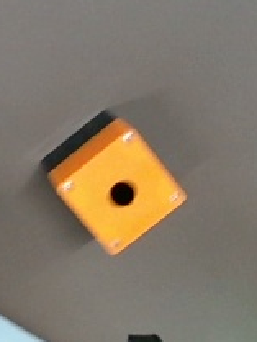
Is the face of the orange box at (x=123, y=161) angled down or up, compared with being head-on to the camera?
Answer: Down
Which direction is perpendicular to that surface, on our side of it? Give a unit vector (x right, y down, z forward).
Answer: (0.31, 0.33, -0.89)
